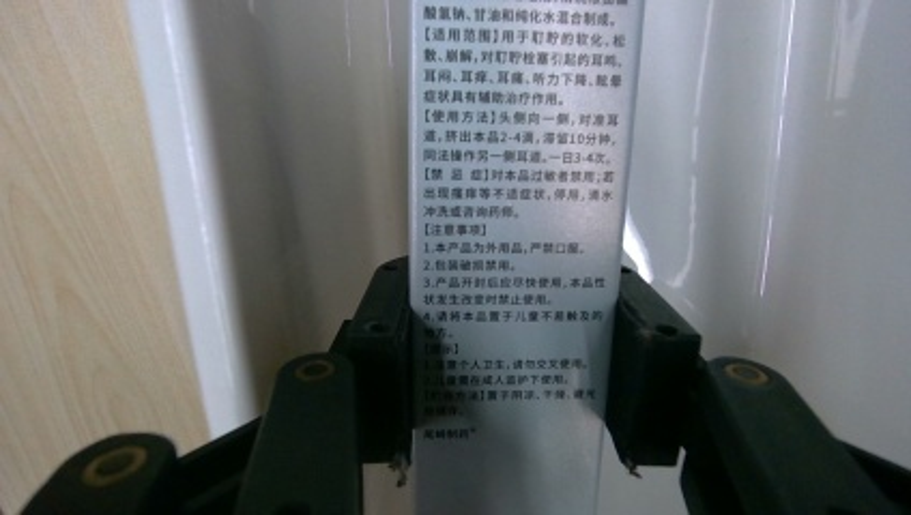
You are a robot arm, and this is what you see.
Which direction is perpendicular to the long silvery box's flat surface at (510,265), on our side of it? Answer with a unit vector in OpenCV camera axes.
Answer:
x=0.06, y=0.19, z=-0.98
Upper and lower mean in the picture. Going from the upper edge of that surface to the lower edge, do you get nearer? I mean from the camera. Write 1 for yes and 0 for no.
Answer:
0
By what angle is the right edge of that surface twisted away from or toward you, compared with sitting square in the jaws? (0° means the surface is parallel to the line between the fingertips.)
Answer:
Away from me by 3°.
